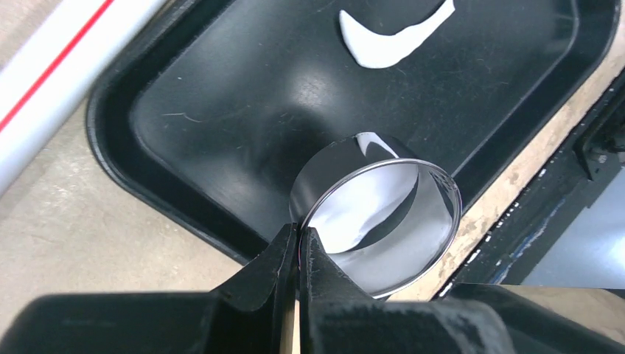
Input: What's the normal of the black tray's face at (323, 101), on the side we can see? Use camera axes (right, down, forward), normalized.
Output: x=0.40, y=0.34, z=-0.85
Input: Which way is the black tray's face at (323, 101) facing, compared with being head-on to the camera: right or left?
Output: Right.
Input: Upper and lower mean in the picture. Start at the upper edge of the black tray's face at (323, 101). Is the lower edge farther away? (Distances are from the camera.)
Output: Yes.
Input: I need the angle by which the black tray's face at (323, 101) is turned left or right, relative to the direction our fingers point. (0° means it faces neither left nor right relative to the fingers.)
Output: Right by 26 degrees.
